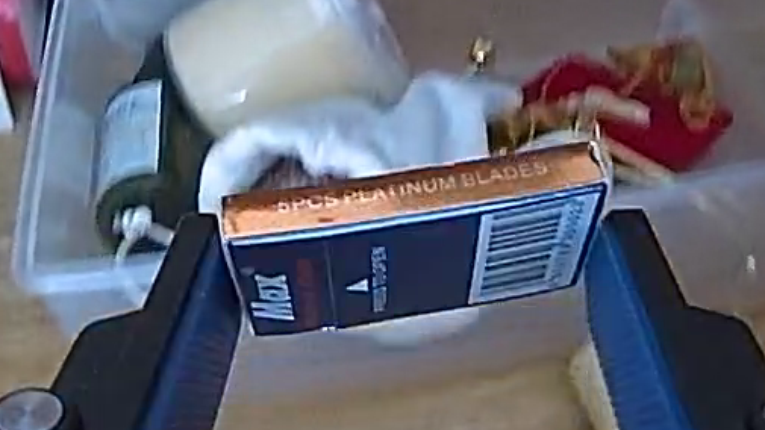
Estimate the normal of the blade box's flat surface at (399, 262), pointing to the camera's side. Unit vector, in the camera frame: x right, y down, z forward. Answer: (0.13, 0.78, -0.61)
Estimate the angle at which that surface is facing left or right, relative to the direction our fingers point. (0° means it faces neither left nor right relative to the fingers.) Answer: Right by 9°.
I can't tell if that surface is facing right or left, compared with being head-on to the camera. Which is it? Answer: Right.
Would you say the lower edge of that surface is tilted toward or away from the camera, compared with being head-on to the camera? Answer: Away.
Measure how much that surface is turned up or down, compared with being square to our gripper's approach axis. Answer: Down by 24°.
